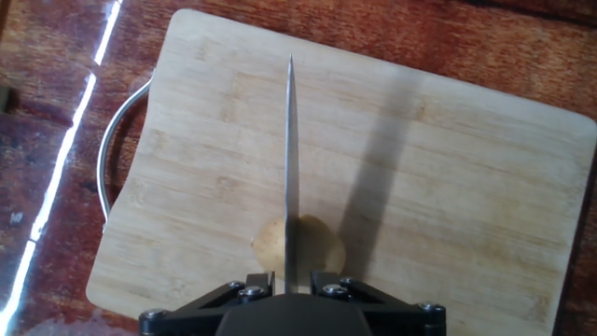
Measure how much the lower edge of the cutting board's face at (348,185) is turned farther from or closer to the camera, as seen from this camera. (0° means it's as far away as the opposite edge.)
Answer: closer by 2°
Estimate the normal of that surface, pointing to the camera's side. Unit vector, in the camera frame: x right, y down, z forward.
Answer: [-0.03, -0.07, -1.00]
